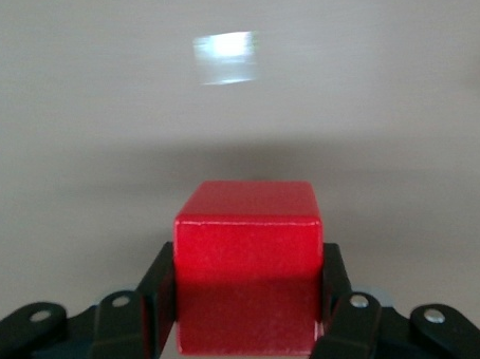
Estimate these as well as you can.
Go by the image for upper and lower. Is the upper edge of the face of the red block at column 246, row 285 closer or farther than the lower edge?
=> closer
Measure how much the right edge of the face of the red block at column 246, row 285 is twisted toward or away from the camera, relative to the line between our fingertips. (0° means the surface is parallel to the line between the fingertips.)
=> 0 deg
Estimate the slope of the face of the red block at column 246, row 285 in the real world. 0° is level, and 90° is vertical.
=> 3 deg
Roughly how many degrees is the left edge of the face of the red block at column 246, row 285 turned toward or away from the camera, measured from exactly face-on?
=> away by 4 deg
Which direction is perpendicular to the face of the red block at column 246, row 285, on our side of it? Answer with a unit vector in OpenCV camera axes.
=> (-0.09, 0.19, -0.98)
